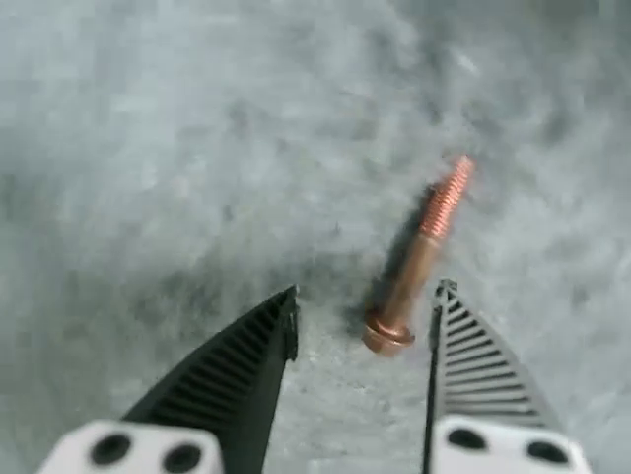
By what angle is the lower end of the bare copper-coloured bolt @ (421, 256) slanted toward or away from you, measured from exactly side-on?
away by 16°
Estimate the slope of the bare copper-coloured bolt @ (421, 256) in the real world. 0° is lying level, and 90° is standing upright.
7°
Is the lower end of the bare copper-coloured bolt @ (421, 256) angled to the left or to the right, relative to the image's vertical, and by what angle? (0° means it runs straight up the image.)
left by 23°
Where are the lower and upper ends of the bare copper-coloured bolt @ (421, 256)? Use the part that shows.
(379, 354) and (465, 155)
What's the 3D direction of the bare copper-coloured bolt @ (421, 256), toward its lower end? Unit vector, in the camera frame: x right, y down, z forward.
x=-0.31, y=0.90, z=0.30
